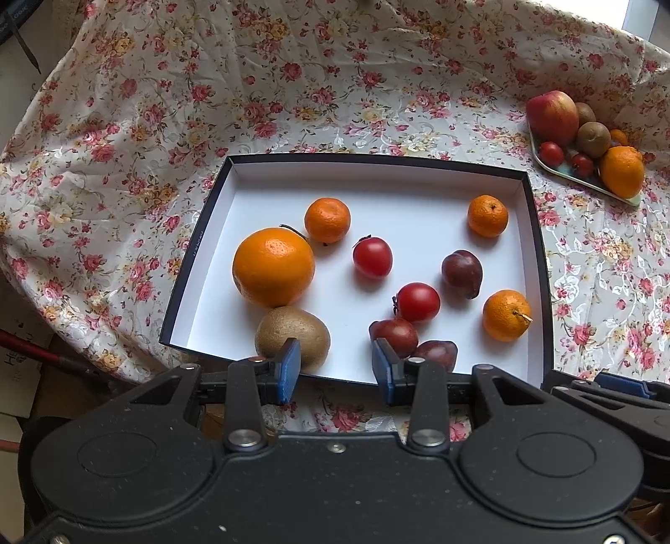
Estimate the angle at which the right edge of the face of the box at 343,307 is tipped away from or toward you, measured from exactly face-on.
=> Toward by 7°.
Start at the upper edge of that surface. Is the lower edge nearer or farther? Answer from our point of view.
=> Nearer.
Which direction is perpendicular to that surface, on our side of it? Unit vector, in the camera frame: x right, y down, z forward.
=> [-0.13, -0.41, -0.90]
